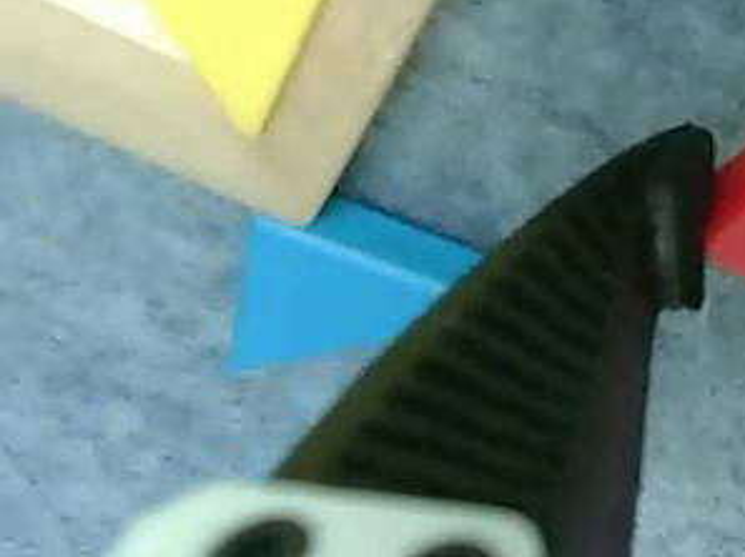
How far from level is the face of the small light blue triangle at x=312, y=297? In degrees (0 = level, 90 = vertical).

6 deg.

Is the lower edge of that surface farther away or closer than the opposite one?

Farther away.

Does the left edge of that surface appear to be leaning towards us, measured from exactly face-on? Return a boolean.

False

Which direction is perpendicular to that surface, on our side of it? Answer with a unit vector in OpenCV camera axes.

[-0.41, 0.68, -0.61]

